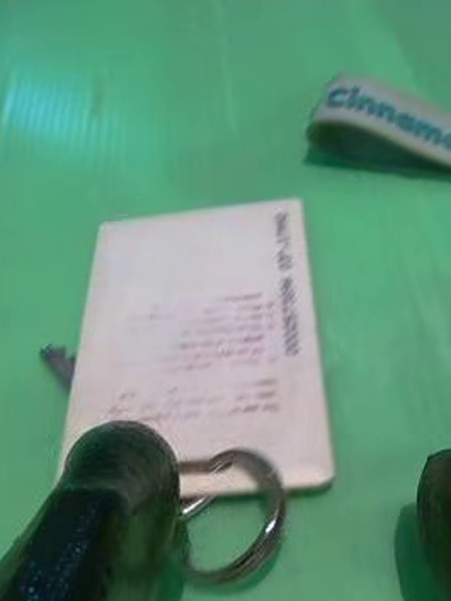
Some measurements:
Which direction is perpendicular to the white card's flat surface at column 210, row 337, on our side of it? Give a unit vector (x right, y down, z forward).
x=-0.15, y=-0.69, z=-0.70
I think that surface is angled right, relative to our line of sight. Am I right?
No
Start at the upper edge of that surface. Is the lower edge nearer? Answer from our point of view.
Yes
